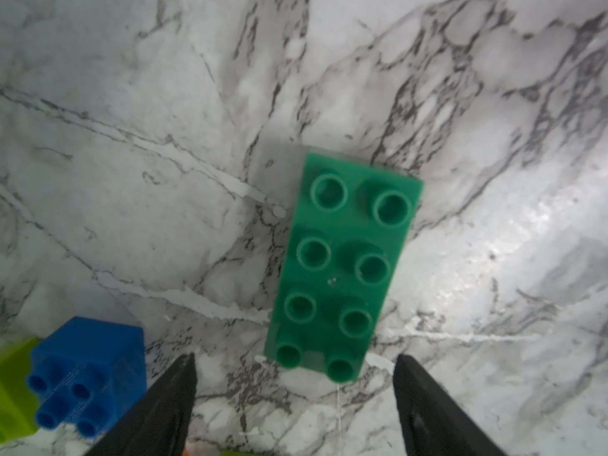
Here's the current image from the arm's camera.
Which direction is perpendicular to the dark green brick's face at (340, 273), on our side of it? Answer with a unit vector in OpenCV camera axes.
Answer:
x=-0.06, y=0.33, z=-0.94
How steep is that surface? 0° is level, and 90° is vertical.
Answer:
2°.
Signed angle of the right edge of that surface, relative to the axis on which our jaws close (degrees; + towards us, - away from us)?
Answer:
6
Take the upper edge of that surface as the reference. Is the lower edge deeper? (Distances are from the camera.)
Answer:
Yep.
